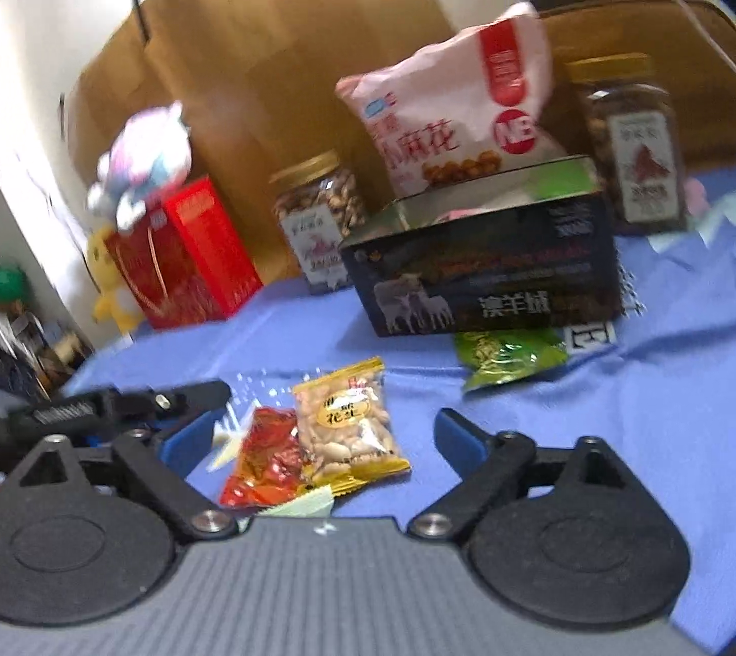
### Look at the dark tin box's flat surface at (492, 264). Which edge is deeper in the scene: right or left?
Left

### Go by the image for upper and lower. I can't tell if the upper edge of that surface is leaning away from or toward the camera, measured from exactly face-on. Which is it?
Toward

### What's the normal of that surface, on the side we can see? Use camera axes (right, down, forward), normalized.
x=-0.46, y=0.56, z=-0.69

